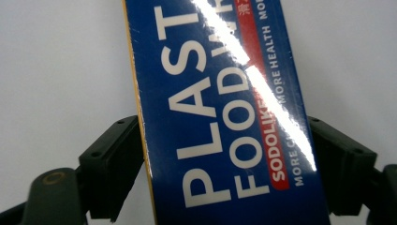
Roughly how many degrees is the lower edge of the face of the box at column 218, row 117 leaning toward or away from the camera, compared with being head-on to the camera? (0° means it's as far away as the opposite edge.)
Toward by 3°.
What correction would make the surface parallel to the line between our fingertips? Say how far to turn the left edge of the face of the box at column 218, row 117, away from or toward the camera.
Turn it away from the camera by 1°.
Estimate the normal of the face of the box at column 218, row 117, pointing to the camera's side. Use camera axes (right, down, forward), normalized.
x=0.03, y=-0.08, z=-1.00
